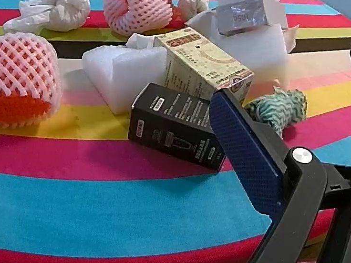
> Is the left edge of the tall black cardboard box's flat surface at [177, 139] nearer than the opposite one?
No
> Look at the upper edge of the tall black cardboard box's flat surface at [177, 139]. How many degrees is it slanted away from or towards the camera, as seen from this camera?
42° towards the camera
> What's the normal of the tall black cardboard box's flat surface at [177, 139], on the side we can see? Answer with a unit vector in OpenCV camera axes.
(-0.30, 0.61, -0.73)
